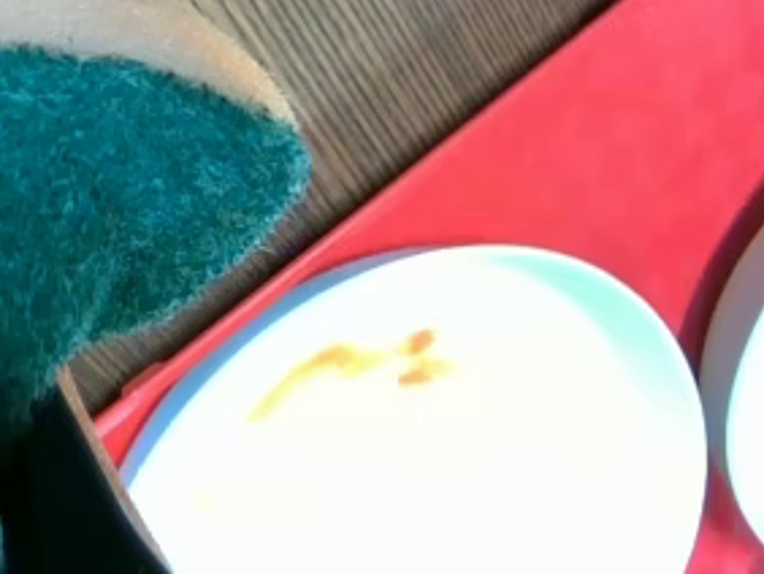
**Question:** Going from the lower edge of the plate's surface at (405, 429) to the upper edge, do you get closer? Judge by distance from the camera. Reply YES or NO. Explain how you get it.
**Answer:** Normal (right, down, forward): [0.58, 0.40, -0.71]
Result: YES

